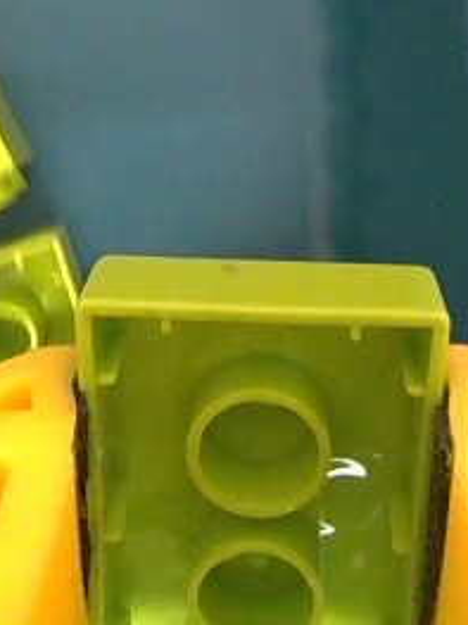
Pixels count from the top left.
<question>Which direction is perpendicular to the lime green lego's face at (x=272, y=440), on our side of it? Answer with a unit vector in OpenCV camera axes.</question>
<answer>x=-0.02, y=0.37, z=-0.93</answer>
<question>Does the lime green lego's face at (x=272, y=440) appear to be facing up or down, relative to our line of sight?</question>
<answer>Down.</answer>
